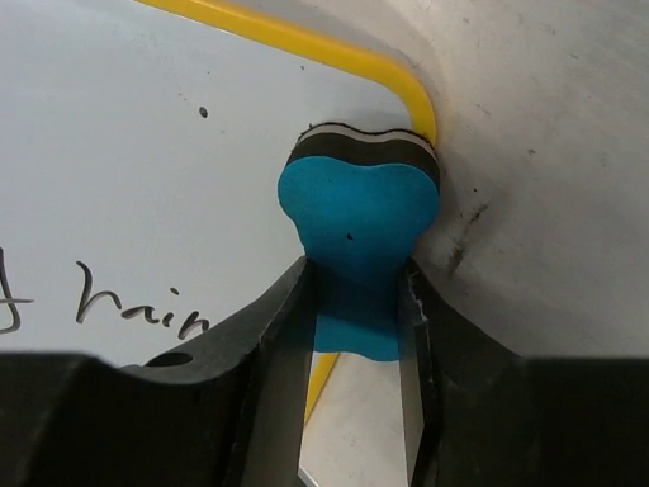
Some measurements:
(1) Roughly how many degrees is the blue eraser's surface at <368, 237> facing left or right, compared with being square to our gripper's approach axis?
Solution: 0 degrees
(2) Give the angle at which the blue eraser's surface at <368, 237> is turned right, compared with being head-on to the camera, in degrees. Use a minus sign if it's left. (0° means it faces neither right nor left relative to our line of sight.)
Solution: -2
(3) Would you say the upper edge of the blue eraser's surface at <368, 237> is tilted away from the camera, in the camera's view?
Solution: no
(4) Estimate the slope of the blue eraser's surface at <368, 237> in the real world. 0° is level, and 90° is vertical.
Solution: 39 degrees
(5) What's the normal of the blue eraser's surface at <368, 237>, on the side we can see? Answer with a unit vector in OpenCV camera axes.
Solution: [-0.10, 0.63, -0.77]
